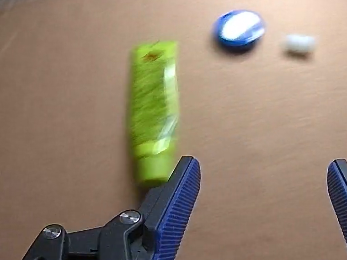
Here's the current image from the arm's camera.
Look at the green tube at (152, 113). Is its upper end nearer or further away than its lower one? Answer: further away
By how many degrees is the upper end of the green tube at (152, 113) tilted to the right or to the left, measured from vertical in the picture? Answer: right by 1 degree
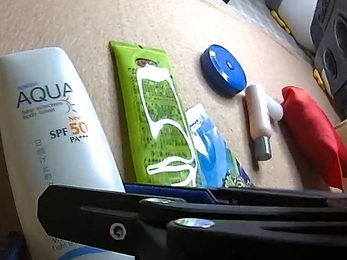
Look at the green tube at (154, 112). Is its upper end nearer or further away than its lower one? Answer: further away
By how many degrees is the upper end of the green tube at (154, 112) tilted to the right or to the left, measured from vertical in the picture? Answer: left by 14 degrees
